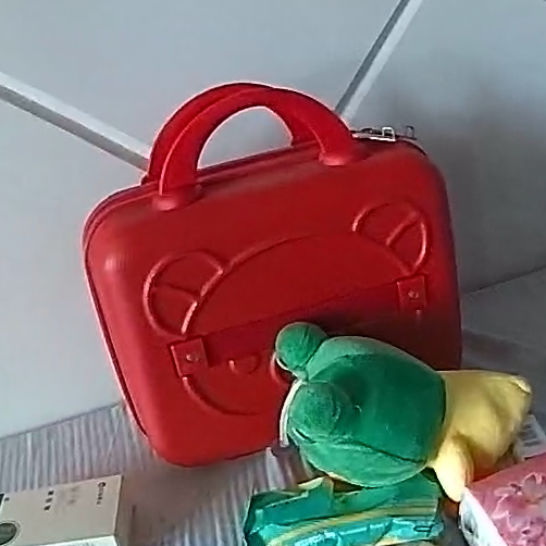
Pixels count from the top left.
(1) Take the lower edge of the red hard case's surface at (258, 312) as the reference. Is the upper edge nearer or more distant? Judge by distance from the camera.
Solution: Nearer
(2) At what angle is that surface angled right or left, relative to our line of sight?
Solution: 13° right
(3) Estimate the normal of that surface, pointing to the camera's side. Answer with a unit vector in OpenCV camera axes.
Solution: (0.23, 0.30, -0.93)
